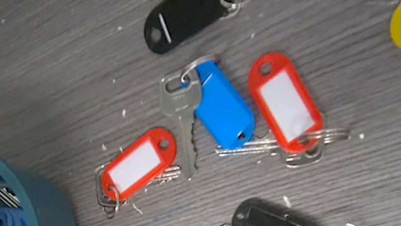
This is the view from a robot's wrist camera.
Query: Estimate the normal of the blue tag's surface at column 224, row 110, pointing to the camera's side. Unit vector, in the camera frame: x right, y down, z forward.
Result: x=-0.31, y=-0.11, z=-0.94
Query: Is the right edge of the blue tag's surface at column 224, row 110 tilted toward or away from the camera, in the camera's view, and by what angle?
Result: 15° toward
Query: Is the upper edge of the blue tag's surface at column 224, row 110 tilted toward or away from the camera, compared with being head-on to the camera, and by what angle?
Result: 7° away
